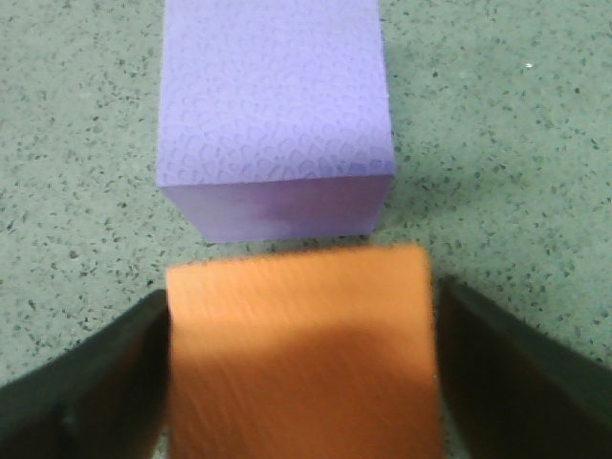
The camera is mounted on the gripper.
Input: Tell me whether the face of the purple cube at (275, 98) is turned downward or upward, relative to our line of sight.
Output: upward
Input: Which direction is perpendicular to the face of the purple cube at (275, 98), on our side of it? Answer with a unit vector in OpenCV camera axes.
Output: [-0.04, -0.26, -0.97]
